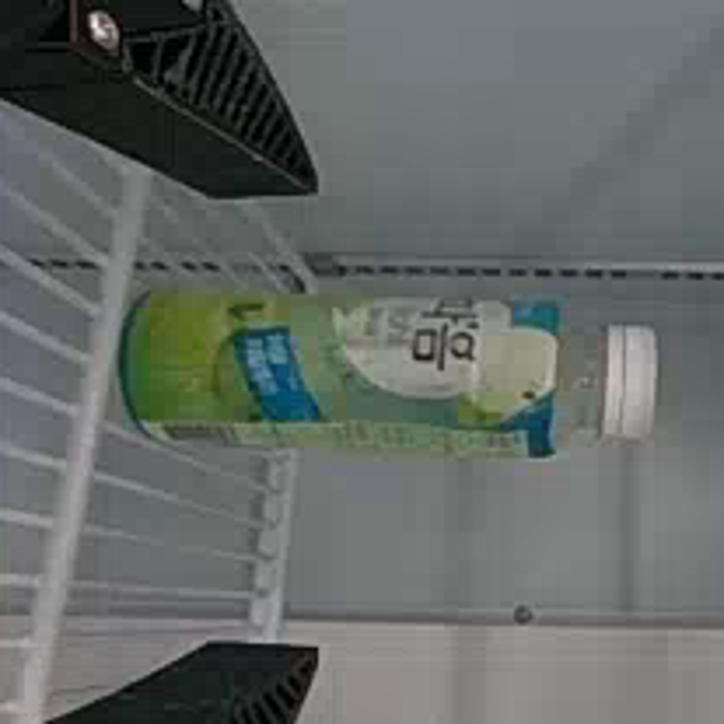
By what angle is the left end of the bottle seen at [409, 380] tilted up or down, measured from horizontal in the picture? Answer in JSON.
{"direction": "up", "degrees": 2}
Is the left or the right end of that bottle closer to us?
The right end
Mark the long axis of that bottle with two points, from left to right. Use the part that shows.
[123, 370] and [655, 388]
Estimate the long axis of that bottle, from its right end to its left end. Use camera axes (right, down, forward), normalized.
(-0.97, -0.02, 0.26)
